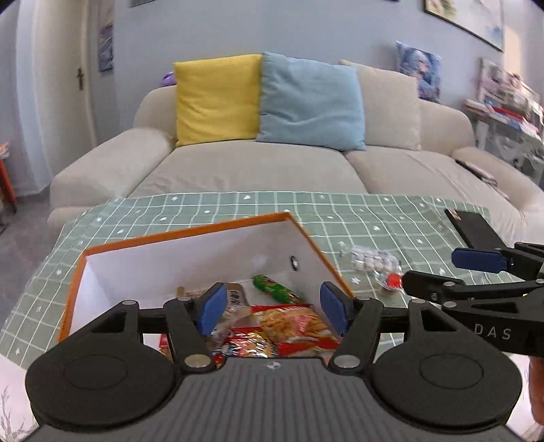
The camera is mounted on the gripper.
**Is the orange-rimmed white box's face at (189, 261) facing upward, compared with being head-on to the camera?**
no

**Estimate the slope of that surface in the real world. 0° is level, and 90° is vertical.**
89°

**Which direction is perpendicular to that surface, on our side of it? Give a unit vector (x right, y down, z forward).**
x=0.34, y=0.52, z=-0.78

